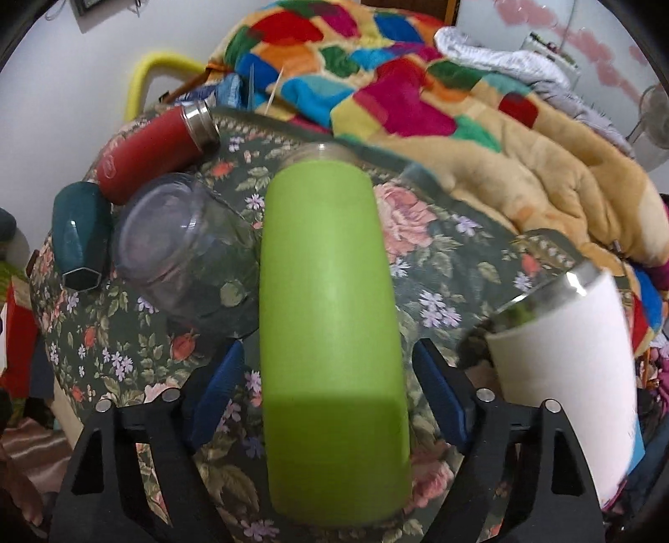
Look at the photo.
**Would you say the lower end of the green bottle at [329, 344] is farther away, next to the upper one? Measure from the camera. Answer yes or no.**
No

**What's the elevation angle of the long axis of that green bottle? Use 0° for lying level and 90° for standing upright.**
2 degrees

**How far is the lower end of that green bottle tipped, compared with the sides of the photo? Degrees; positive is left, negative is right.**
-4

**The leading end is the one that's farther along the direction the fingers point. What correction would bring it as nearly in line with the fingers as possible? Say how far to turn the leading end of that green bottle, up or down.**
Turn it 54 degrees down

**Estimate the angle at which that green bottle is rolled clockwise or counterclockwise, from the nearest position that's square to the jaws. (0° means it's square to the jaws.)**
5 degrees counterclockwise

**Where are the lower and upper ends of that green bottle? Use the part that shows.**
[342, 528] and [316, 156]

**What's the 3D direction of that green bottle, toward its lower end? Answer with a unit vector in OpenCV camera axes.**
x=0.08, y=0.92, z=-0.38

